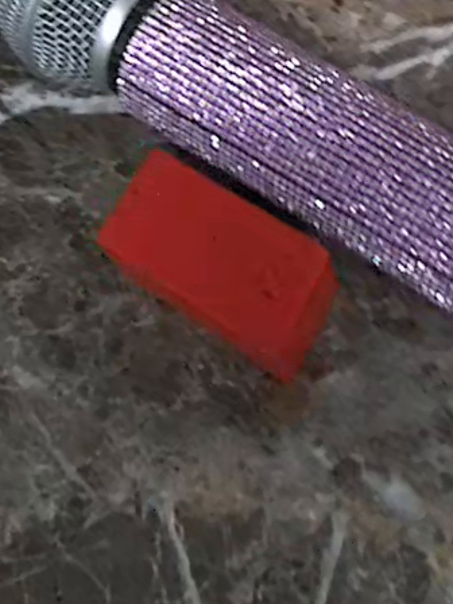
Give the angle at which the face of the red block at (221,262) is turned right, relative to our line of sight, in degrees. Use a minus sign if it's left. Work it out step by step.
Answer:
Normal (right, down, forward): x=-0.15, y=-0.26, z=-0.96
Result: -9
